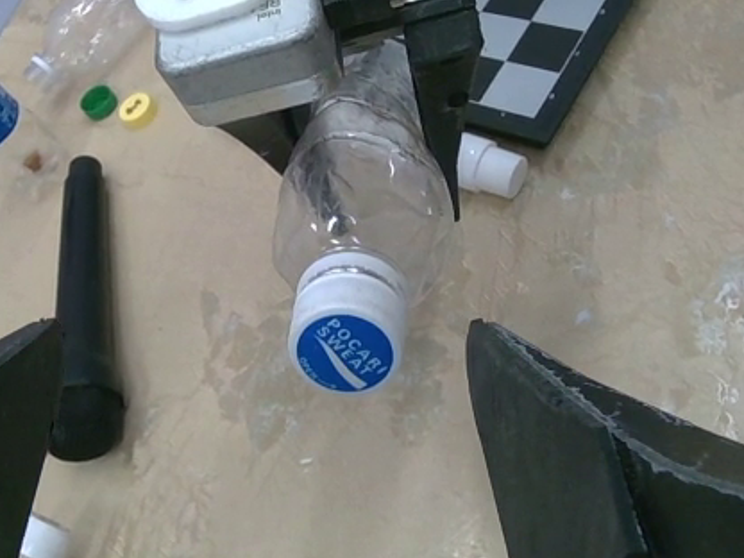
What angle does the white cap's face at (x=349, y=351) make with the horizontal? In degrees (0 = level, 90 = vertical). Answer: 54°
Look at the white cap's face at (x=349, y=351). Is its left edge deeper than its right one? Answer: yes
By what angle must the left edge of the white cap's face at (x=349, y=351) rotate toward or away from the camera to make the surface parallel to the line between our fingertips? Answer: turn it 12° toward the camera
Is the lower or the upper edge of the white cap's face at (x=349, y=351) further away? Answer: the lower edge
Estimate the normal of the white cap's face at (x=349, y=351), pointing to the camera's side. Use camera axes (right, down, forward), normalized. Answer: x=-0.10, y=0.44, z=-0.89
